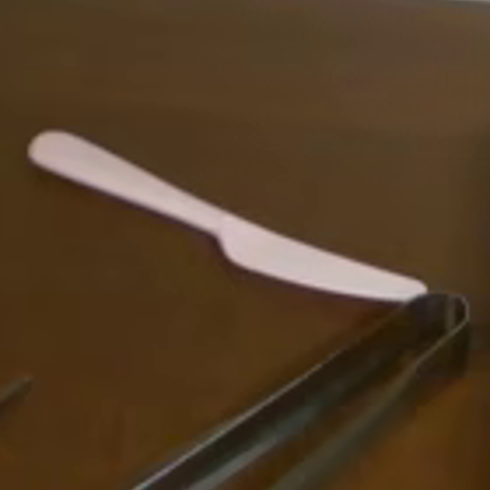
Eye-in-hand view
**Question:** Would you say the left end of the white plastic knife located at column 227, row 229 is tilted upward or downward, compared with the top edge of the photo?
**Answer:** Up.

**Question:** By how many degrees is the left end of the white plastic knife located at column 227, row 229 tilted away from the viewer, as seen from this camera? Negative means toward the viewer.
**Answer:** 33

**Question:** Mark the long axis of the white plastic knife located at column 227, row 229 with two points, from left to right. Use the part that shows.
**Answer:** column 33, row 140 and column 414, row 314

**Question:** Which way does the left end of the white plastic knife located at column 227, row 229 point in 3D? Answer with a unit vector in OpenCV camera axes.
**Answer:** [-0.78, -0.36, 0.52]

